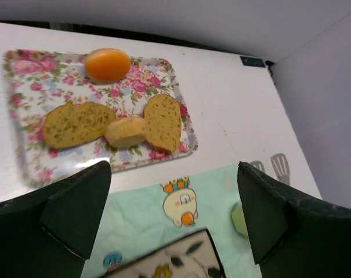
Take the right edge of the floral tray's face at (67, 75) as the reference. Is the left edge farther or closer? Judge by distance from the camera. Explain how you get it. Normal (right, down, forward): [0.48, -0.34, -0.81]
Result: Closer
